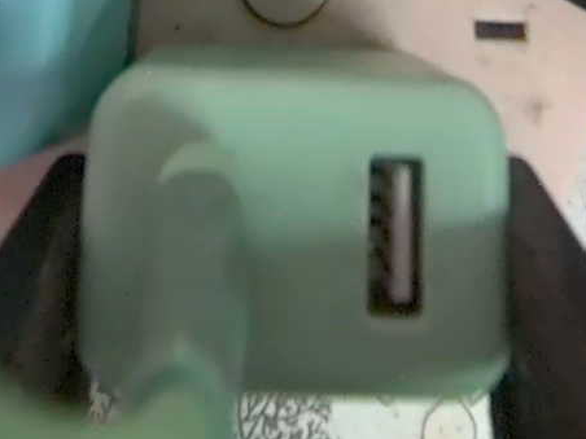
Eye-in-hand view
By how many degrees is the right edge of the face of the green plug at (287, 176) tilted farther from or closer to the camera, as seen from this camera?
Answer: 2° farther from the camera
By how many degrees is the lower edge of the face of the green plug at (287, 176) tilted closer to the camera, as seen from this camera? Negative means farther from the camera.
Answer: -12
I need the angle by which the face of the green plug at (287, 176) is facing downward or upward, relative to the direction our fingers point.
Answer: 41° upward
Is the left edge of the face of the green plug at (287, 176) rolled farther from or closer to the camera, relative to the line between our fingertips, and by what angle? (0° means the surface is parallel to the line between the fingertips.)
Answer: 2° closer to the camera
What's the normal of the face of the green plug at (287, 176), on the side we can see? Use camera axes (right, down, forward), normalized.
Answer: [0.04, 0.25, -0.97]
